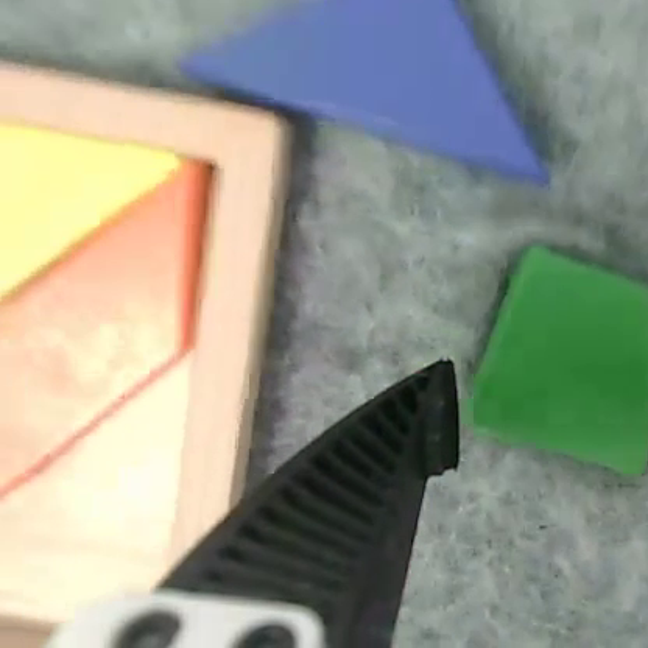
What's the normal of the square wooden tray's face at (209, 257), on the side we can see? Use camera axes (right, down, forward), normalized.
[-0.18, 0.27, -0.95]
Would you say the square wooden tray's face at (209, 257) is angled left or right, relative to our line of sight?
Left
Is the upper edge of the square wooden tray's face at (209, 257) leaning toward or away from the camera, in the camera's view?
Toward the camera
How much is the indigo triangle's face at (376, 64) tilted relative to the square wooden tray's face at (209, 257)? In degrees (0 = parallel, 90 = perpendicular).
5°
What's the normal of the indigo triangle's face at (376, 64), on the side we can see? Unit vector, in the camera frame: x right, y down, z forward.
[-0.20, 0.19, -0.96]
